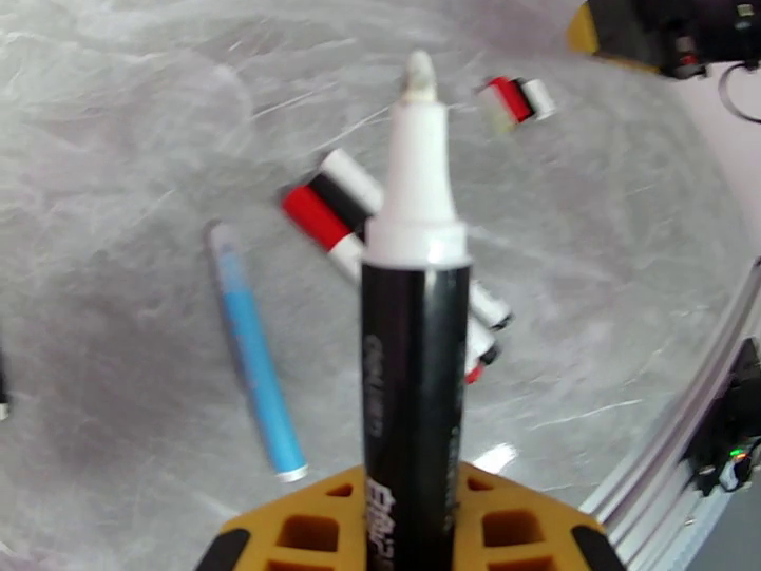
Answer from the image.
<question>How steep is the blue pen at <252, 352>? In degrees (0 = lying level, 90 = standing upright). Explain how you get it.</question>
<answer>Ends: upper <220, 220>; lower <296, 480>
Axis, lower to upper (right, down, forward): (-0.31, -0.94, 0.16)
Up: (0.30, -0.24, -0.92)
Result: 1°.</answer>
